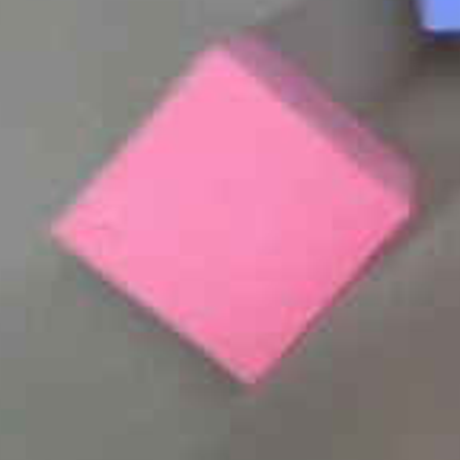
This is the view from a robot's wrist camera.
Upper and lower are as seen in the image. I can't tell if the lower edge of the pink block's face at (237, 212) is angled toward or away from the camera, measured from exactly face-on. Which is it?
Away.
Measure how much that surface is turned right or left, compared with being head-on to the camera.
9 degrees left.
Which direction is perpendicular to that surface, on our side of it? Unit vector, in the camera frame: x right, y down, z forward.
(-0.16, 0.23, -0.96)
